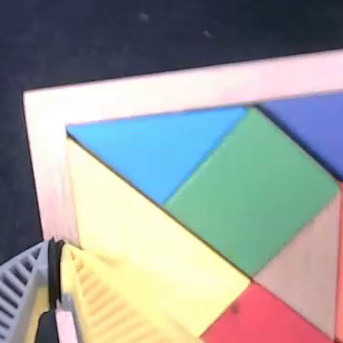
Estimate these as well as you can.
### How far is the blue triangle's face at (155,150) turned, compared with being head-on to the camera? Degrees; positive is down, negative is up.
8

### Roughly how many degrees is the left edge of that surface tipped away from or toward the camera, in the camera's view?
toward the camera by 8 degrees

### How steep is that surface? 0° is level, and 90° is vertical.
4 degrees

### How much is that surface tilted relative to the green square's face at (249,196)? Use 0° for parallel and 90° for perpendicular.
3 degrees

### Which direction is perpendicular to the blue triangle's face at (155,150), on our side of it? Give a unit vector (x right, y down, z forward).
x=0.16, y=0.18, z=-0.97

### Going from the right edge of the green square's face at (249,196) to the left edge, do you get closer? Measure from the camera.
yes

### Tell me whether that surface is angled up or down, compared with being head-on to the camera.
down

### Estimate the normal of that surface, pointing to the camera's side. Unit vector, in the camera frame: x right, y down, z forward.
x=0.20, y=0.22, z=-0.95

